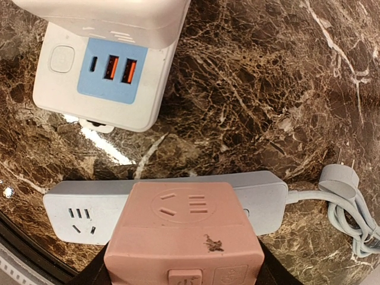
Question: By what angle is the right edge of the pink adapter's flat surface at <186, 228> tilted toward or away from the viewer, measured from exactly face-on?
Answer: Away by 2 deg.

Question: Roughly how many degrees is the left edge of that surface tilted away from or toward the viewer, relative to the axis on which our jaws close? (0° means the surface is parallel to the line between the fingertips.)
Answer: Toward by 2 deg.

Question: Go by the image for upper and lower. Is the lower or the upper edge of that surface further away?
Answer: Upper.

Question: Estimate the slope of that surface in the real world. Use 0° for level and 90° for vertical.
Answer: 87 deg.

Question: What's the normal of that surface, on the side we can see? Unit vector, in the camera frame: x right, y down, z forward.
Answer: x=0.03, y=-0.95, z=-0.31

